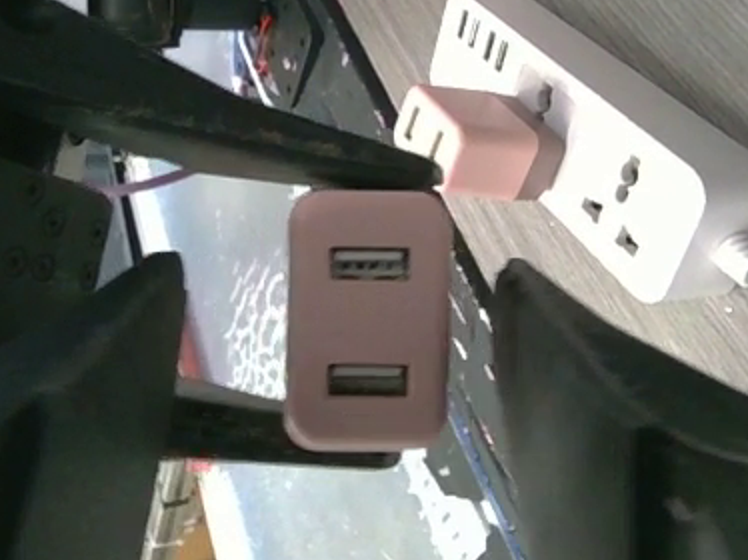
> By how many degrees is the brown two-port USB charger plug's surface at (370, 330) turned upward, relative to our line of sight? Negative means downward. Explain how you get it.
Normal (right, down, forward): [0.00, 0.09, -1.00]
Result: -9
